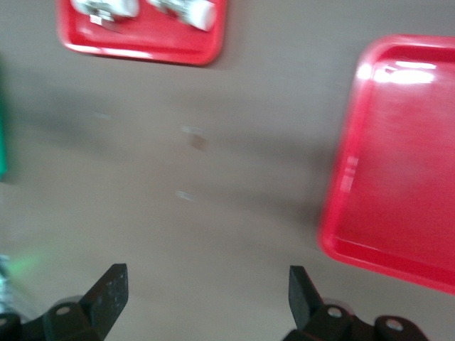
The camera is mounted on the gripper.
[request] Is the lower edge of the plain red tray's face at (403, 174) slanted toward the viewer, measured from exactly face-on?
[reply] No
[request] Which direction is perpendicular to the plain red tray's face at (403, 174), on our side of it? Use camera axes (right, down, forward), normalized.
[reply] x=-0.34, y=0.22, z=-0.91
